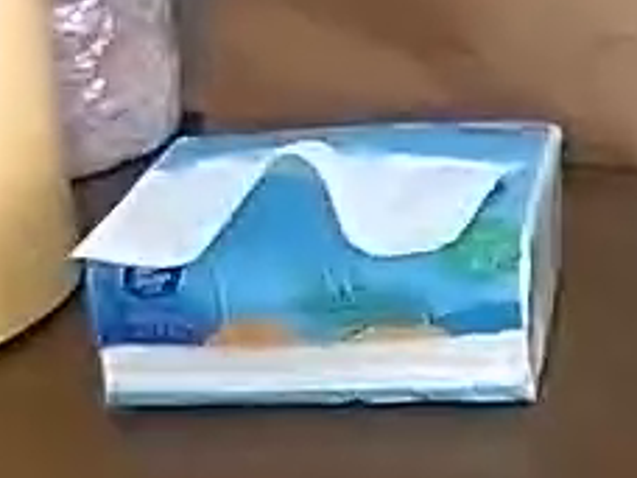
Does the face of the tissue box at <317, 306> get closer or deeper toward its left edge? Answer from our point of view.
Deeper
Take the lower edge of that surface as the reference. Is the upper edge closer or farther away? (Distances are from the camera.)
Closer
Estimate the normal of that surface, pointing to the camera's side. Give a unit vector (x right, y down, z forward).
x=-0.15, y=0.48, z=-0.86
